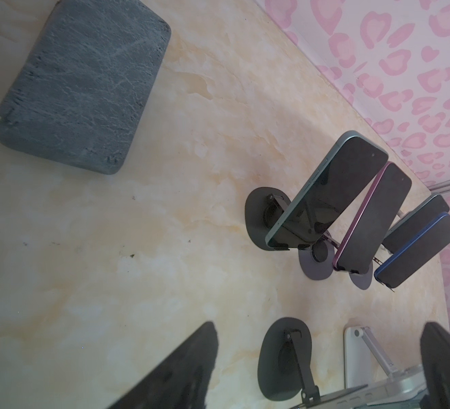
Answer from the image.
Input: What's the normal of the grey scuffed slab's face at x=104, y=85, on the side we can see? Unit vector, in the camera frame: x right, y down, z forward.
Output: (0.49, -0.19, -0.85)
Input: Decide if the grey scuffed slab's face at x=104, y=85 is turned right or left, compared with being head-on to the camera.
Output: right
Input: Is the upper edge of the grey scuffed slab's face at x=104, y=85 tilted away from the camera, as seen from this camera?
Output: yes
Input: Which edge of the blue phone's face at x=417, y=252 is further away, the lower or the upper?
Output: lower
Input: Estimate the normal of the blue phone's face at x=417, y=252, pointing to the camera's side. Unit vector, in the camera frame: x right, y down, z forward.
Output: (-0.07, 0.53, -0.85)
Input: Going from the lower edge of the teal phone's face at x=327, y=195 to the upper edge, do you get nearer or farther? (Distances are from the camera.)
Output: nearer
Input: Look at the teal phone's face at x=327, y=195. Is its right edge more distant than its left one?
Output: yes
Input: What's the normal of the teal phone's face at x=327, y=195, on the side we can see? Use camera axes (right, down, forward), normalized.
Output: (0.18, 0.73, -0.66)
